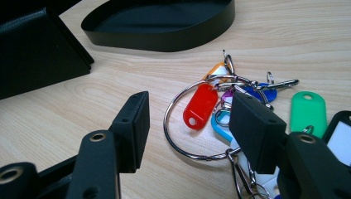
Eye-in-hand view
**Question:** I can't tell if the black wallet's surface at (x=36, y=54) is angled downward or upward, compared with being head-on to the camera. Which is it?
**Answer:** Down

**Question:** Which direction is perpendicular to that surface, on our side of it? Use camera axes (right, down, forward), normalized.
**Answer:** x=0.12, y=0.66, z=-0.74

